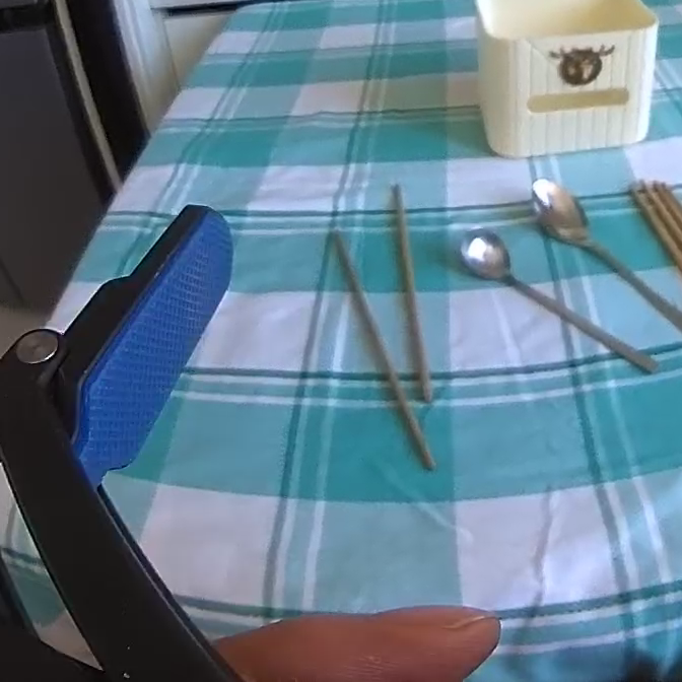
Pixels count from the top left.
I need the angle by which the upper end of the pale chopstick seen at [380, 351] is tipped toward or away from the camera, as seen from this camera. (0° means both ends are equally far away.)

41 degrees away from the camera.

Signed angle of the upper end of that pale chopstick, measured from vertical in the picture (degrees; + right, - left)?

-22

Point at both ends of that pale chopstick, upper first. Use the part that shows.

[334, 229] and [432, 469]

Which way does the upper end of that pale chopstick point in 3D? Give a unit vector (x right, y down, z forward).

[-0.22, -0.72, 0.66]

